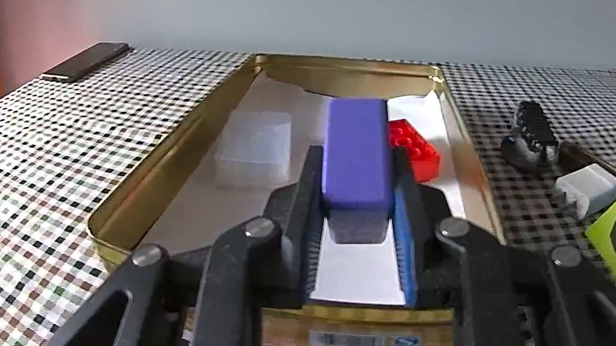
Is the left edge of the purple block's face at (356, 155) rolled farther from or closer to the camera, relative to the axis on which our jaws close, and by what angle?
farther by 3 degrees
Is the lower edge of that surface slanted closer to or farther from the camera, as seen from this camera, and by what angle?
closer by 28 degrees
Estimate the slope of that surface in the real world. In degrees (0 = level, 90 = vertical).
29 degrees
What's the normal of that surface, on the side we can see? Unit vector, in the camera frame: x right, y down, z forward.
x=-0.15, y=-0.43, z=-0.89
